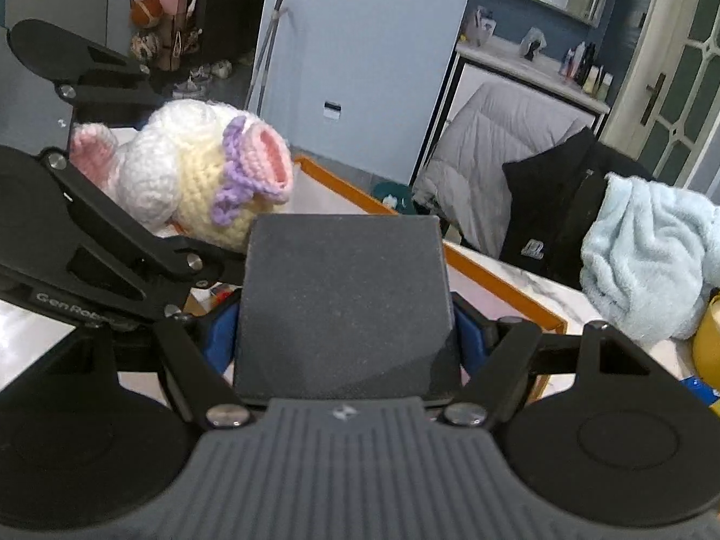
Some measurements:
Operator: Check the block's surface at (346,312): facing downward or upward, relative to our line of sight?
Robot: Upward
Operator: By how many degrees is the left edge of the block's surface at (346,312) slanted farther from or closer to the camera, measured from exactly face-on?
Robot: 0 degrees
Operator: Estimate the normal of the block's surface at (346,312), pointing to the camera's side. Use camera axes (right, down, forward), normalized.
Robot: (0.02, -0.49, -0.87)
